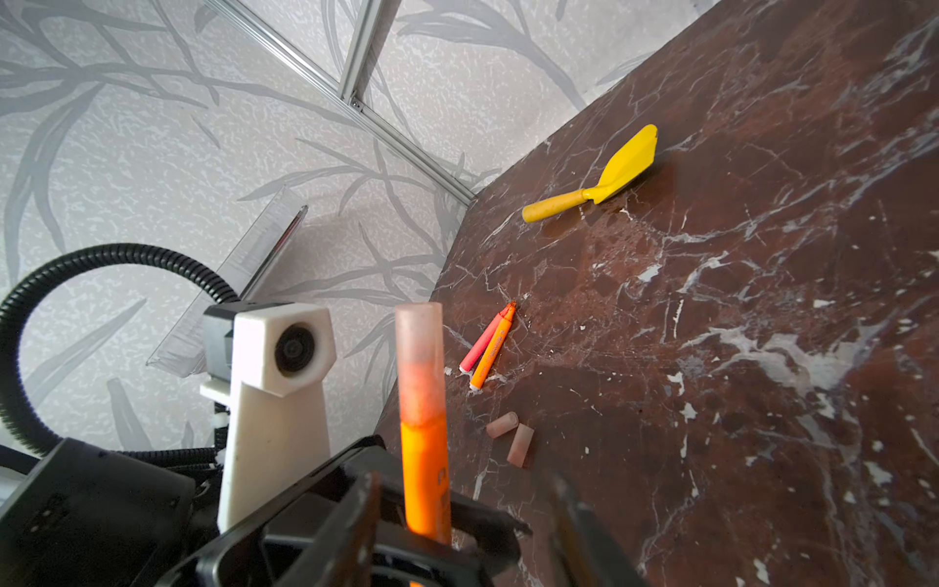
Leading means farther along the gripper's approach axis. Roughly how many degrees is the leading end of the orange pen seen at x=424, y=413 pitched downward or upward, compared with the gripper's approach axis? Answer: 70 degrees up
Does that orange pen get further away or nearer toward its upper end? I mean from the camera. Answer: Nearer
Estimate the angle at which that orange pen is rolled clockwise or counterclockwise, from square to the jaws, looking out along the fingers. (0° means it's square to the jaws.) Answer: 1 degree CCW
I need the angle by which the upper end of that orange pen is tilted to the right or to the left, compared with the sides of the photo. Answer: 2 degrees left
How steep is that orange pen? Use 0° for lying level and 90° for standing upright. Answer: 33 degrees
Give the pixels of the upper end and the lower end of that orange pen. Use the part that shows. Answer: x=421, y=302 and x=429, y=547
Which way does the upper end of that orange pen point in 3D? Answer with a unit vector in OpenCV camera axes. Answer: (-0.02, -0.99, -0.11)
